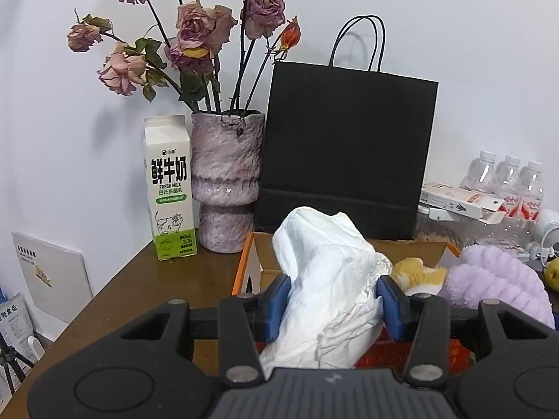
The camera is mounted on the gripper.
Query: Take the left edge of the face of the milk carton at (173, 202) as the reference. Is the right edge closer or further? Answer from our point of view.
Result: Further
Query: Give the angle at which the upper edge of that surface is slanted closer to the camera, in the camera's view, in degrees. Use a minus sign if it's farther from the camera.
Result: 18
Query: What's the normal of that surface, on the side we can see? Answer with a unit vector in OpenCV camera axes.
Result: (0.46, 0.32, -0.83)
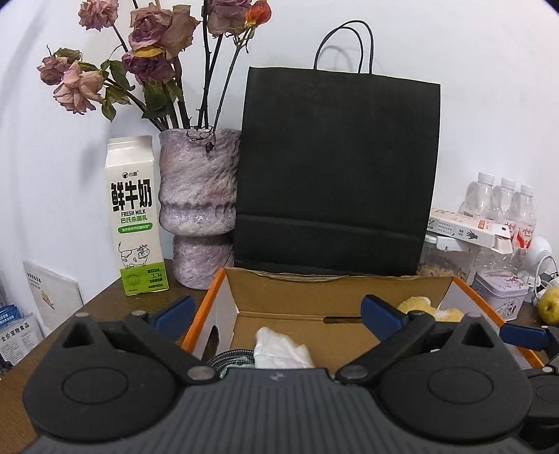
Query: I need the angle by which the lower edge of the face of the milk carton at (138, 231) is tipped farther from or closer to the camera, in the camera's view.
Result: Farther by 17°
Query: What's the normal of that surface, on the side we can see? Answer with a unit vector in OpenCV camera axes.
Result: (0.48, 0.27, -0.83)
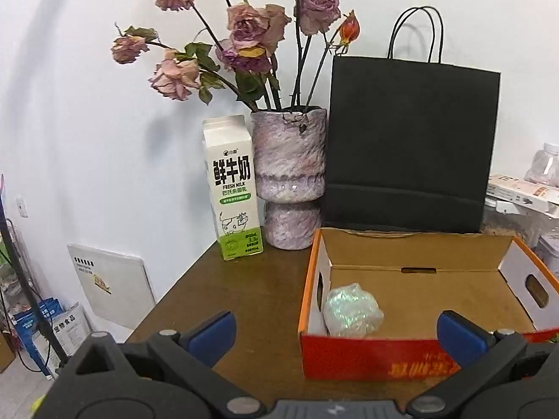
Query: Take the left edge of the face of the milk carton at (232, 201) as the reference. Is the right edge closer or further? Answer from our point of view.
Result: Further
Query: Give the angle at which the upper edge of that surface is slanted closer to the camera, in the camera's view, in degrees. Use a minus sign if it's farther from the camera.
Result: 17
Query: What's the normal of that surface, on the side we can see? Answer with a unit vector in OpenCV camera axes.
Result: (0.32, 0.32, -0.89)
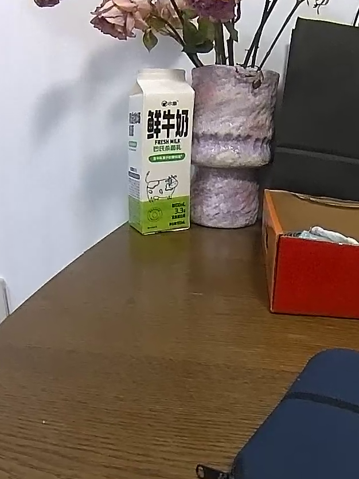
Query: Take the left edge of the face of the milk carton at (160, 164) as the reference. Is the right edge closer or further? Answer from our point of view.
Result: Further
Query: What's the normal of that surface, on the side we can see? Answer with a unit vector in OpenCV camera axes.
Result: (0.37, 0.25, -0.89)
